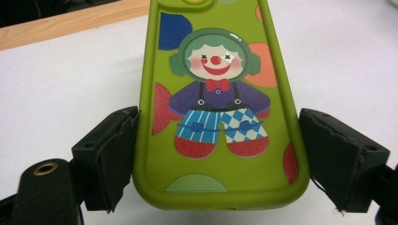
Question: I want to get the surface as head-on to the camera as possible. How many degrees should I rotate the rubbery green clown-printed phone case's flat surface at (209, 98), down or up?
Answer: turn it 28° down

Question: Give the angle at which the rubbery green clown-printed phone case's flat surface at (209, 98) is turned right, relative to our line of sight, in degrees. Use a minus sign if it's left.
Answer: 5

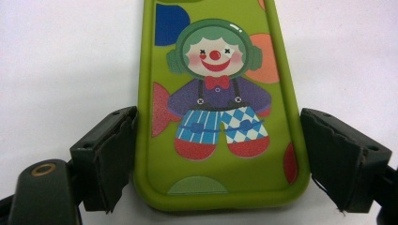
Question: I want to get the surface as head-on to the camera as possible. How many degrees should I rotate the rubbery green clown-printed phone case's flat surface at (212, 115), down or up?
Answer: turn it 17° down

